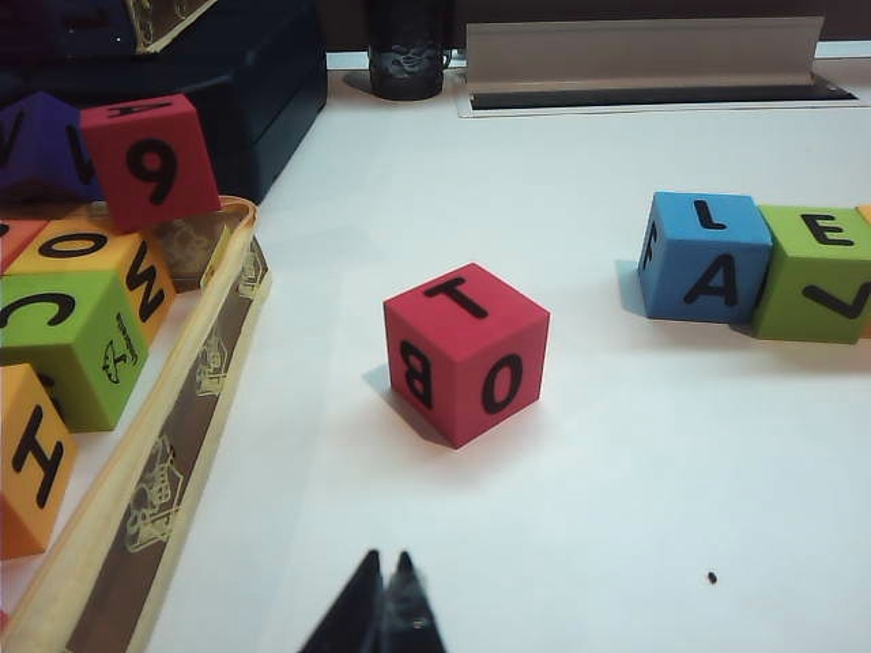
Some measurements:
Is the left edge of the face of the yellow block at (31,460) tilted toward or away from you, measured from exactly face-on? Toward
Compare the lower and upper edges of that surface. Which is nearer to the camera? Lower
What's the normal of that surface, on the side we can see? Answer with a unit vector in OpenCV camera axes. (0.99, -0.10, 0.14)
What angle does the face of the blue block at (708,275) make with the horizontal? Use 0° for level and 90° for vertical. 87°
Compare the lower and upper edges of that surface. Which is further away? Lower
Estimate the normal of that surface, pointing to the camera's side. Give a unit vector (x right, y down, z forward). (-0.16, 0.65, -0.74)
